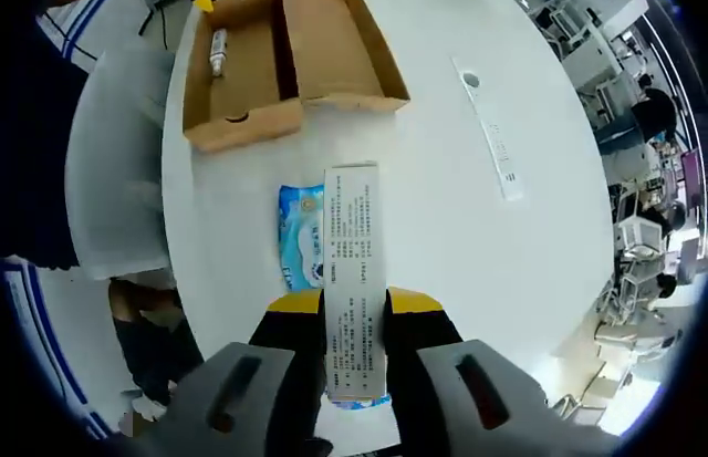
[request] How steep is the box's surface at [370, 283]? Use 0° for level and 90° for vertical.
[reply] 14 degrees
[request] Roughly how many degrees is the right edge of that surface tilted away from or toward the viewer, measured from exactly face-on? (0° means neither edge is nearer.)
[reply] 0 degrees
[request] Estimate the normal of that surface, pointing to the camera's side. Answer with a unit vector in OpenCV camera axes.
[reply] (-0.07, -0.16, -0.98)
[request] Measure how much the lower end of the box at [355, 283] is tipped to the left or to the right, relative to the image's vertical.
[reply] 0 degrees
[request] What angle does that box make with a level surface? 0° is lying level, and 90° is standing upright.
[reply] 9 degrees
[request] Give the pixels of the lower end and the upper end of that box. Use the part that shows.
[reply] [355, 400] and [354, 164]
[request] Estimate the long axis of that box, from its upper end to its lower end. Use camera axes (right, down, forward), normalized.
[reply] (0.00, 0.99, -0.17)
